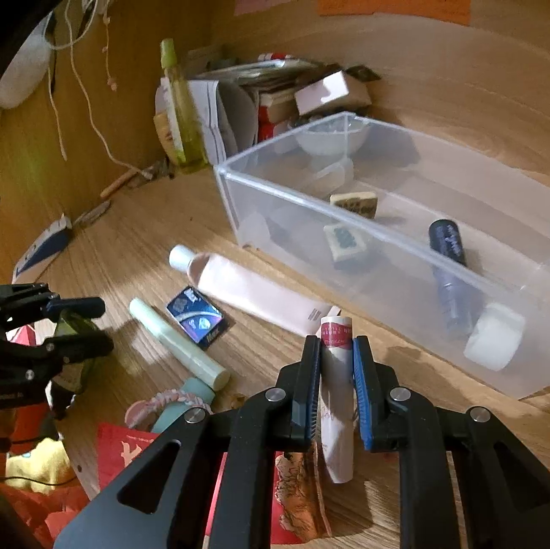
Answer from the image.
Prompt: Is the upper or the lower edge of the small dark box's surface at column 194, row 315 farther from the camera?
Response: Upper.

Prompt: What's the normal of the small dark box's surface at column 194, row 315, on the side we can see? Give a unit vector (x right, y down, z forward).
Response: x=-0.16, y=-0.65, z=-0.74

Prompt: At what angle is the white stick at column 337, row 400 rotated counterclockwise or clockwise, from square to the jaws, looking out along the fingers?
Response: Counterclockwise by 2°.

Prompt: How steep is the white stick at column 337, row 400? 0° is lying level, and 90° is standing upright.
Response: 27°.

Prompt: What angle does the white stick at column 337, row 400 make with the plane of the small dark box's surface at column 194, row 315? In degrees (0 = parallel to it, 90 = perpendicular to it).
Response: 27°.

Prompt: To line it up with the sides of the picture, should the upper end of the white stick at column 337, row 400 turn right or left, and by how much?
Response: Turn it right by 1°.

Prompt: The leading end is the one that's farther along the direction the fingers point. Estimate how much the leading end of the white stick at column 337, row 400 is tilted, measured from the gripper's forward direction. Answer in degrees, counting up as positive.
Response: 63

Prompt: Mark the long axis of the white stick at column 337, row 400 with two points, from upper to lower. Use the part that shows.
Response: column 335, row 316 and column 338, row 483

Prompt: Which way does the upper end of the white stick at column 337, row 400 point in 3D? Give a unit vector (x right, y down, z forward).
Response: x=0.03, y=-0.97, z=0.24

